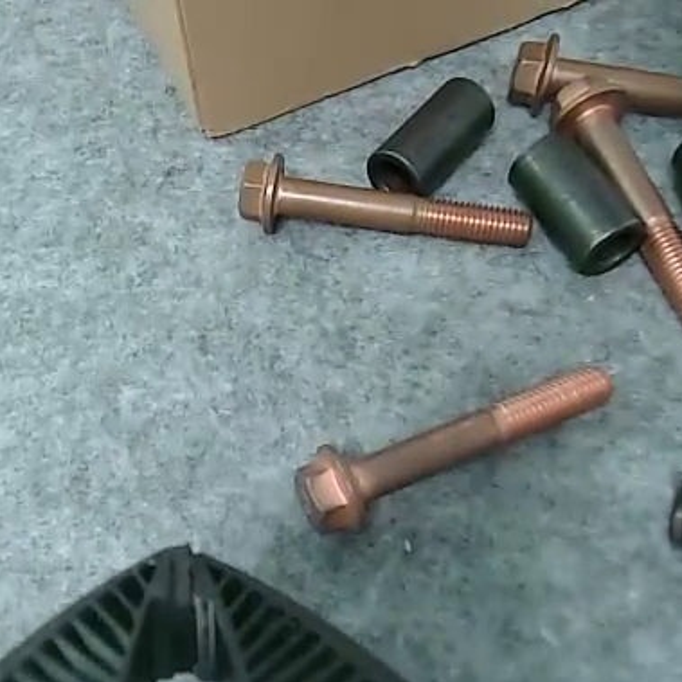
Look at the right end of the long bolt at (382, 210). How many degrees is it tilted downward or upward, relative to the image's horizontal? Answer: down by 9 degrees
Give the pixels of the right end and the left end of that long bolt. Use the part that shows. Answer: (531, 232) and (239, 188)
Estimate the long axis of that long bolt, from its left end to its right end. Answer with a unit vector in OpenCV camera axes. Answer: x=0.98, y=0.17, z=-0.01
